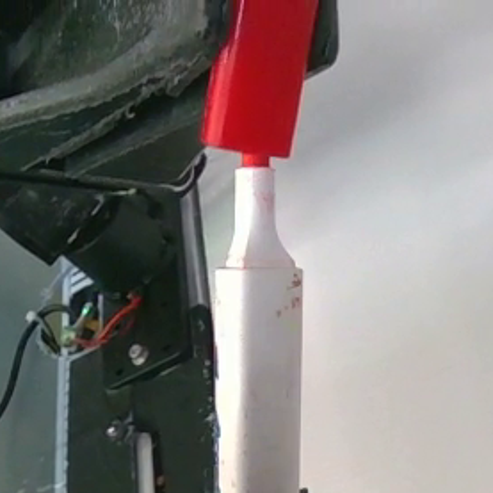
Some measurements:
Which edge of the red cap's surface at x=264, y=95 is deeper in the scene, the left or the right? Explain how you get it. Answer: Normal (right, down, forward): (0.33, 0.35, -0.88)
Result: the right edge
